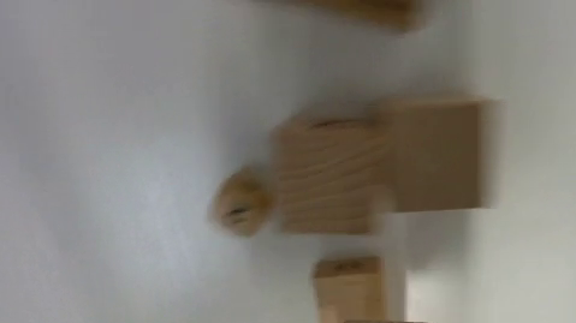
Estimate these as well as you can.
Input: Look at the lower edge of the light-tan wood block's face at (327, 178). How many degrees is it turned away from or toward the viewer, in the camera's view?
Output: 13 degrees away from the viewer
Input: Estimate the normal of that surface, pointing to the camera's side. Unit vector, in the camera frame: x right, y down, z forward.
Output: (-0.15, 0.19, -0.97)
